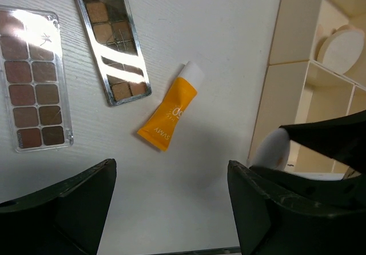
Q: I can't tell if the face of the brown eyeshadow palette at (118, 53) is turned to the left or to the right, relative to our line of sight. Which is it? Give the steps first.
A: Normal (right, down, forward): [0.51, 0.13, -0.85]
Result: To the right
